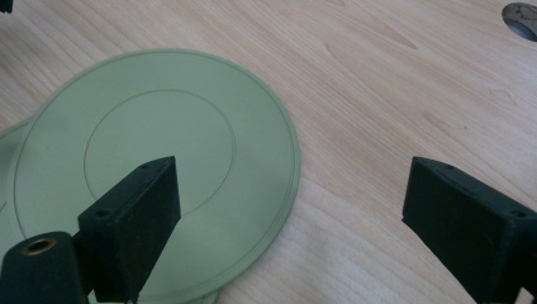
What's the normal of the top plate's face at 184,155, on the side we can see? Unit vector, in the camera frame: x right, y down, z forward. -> (0.10, -0.42, -0.90)
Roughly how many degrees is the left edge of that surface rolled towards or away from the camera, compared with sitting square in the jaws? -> 5 degrees towards
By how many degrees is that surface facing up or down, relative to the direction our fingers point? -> 43 degrees up
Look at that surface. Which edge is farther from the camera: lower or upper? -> Upper
